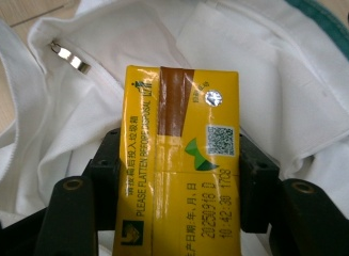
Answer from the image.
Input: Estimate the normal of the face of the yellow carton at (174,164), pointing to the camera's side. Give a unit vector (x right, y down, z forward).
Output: (0.09, -0.20, -0.98)
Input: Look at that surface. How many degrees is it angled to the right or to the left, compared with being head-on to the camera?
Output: To the right by 5 degrees.
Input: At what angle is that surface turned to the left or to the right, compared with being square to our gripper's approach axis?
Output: To the left by 1 degree.
